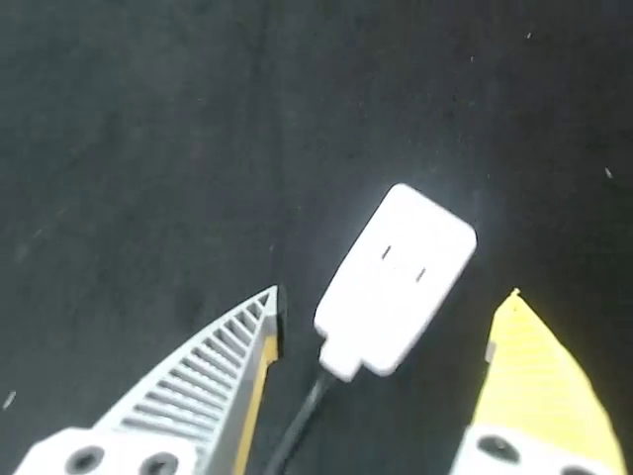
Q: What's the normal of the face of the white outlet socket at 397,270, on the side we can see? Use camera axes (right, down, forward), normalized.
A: [-0.04, -0.08, -1.00]
